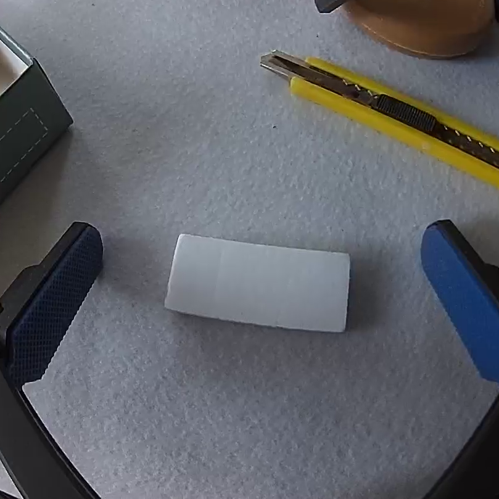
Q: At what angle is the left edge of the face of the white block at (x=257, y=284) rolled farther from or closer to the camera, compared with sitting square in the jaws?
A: 1 deg farther
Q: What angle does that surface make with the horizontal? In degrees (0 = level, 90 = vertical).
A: 1 deg
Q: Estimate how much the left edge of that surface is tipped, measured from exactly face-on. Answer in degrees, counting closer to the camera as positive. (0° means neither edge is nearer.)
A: -1
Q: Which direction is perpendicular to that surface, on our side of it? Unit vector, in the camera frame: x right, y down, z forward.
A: (-0.04, -0.21, -0.98)
